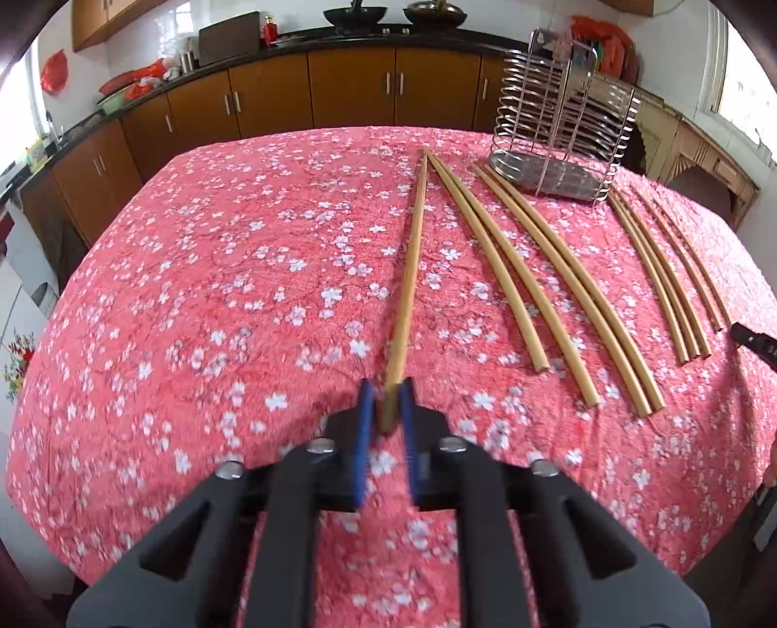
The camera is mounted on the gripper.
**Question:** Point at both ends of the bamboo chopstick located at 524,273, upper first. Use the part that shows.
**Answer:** 432,152 and 595,406

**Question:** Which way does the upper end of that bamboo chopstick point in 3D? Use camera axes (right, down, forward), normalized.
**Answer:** [-0.21, -0.78, 0.59]

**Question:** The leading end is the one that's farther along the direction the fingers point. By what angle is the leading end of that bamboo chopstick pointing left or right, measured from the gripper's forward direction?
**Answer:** 15° left

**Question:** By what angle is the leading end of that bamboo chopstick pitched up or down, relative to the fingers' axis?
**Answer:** 37° up

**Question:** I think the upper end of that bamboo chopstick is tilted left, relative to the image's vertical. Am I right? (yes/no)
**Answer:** yes

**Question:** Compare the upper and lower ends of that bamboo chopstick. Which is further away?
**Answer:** the upper end

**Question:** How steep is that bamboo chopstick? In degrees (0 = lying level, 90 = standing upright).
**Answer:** 0°

